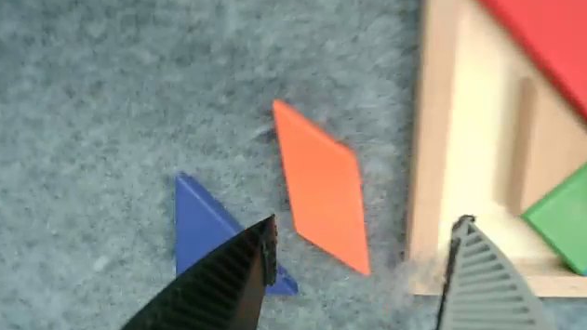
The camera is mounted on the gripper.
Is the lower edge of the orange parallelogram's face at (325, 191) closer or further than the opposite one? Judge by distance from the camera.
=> further
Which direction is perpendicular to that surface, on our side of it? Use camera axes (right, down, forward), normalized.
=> x=-0.03, y=0.33, z=-0.94
